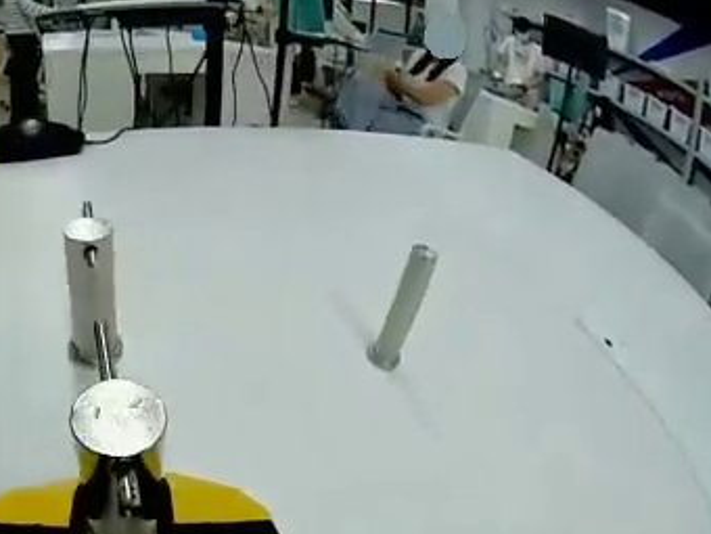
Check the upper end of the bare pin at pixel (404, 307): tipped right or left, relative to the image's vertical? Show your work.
Ends: upper (426, 246); lower (379, 367)
Result: right
